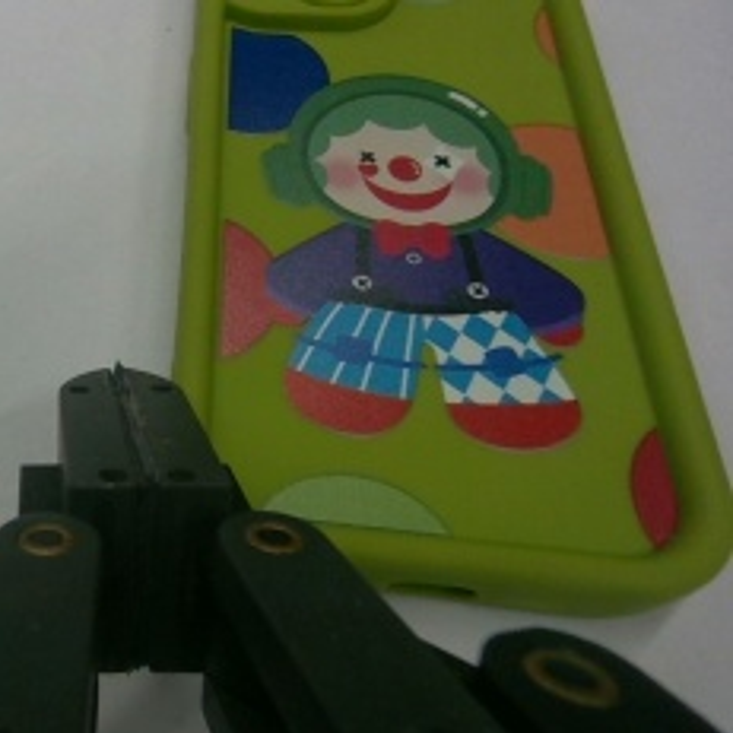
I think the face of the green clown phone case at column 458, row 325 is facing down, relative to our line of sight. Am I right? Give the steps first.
Normal (right, down, forward): (0.32, -0.45, -0.83)
Result: Nope.

